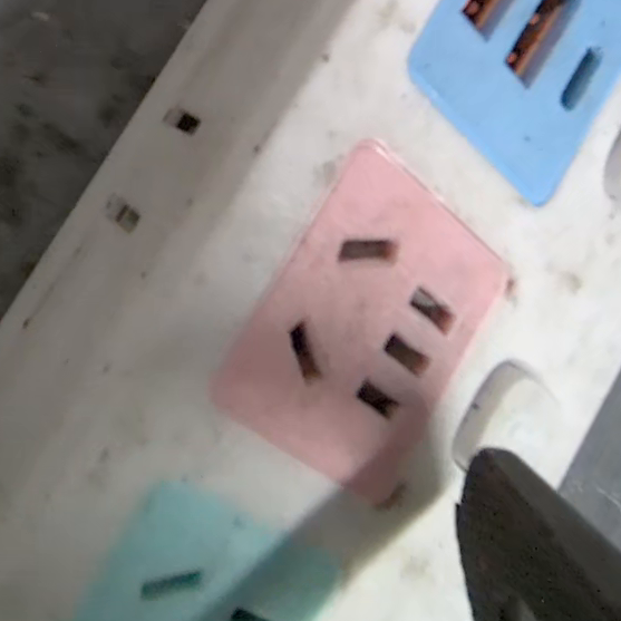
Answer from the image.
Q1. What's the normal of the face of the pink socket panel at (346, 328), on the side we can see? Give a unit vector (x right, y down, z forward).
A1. x=0.56, y=0.37, z=-0.74

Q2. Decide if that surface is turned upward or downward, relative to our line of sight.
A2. Down

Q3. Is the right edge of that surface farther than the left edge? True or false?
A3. True

